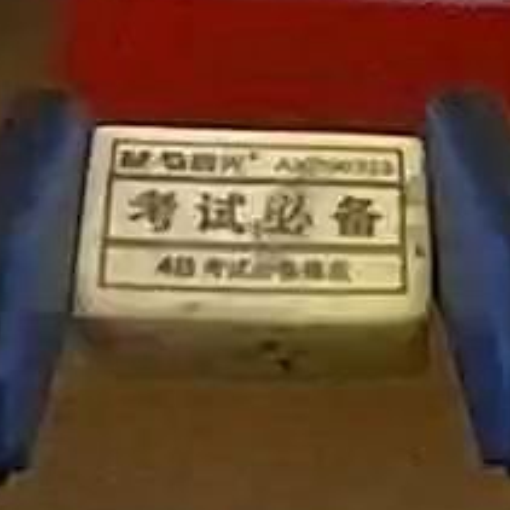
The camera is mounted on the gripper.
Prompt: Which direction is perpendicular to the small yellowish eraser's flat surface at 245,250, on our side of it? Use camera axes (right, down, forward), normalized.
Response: [-0.04, -0.55, -0.83]

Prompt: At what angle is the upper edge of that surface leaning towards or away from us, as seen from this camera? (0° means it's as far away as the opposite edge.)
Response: 34 deg away from us

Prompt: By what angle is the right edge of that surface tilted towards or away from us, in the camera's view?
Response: 3 deg towards us

